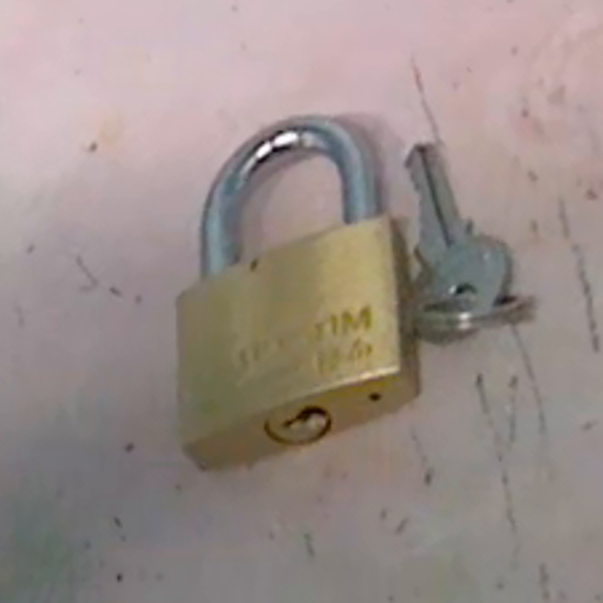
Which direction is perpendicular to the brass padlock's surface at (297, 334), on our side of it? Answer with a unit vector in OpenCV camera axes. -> x=-0.41, y=-0.54, z=-0.74
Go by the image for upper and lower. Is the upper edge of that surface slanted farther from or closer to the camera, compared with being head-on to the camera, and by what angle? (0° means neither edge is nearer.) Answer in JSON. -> {"direction": "farther", "degrees": 35}
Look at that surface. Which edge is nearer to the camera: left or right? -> Right.
